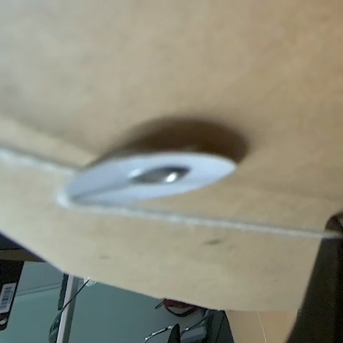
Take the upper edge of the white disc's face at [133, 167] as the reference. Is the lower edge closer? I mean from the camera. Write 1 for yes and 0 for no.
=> 0
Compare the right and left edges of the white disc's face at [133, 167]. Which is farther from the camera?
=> left
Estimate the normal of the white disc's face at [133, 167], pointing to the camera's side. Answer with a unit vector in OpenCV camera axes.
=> [-0.19, 0.89, -0.41]
